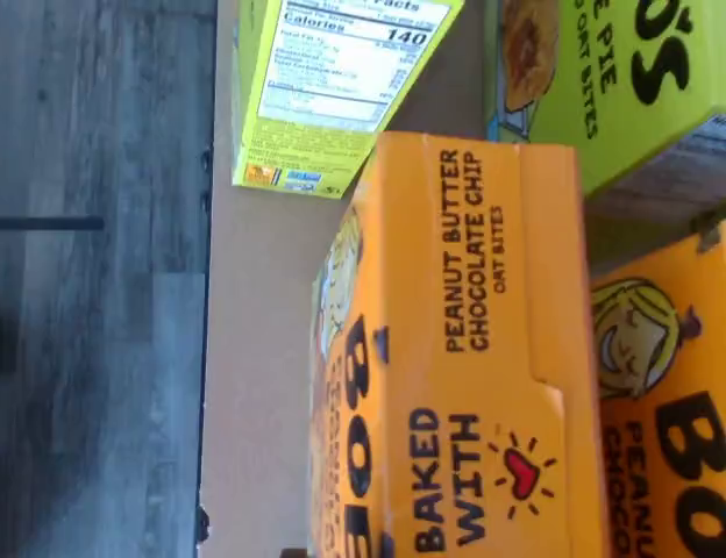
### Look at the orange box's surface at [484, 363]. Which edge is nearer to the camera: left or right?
Left

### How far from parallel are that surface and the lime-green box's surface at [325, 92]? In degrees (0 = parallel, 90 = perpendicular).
89 degrees

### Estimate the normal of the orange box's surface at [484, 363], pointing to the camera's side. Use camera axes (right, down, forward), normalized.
x=0.16, y=-0.23, z=-0.96

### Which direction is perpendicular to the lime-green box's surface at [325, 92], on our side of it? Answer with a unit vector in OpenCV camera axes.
x=-0.05, y=0.97, z=-0.25

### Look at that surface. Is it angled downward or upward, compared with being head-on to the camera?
Down

